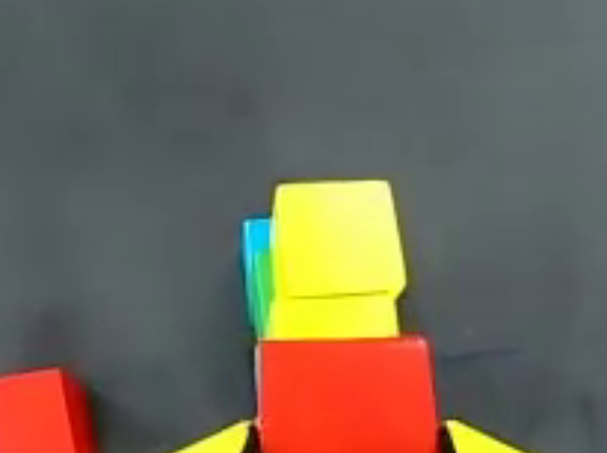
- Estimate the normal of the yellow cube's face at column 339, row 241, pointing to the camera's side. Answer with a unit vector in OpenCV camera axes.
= (0.07, -0.41, -0.91)
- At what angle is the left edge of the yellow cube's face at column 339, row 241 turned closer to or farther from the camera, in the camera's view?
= 7 degrees closer
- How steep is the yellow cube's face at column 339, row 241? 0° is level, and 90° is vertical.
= 1 degree
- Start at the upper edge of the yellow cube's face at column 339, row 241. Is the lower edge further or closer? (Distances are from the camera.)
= closer
